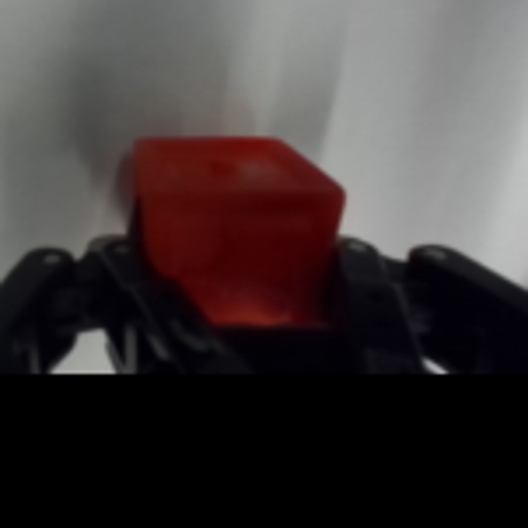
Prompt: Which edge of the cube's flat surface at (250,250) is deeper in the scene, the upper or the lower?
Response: The lower edge.

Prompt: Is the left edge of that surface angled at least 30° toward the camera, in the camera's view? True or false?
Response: False.

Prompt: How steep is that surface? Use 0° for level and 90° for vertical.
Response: 6°.

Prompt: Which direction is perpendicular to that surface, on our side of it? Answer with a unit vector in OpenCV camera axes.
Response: (0.31, 0.38, -0.87)

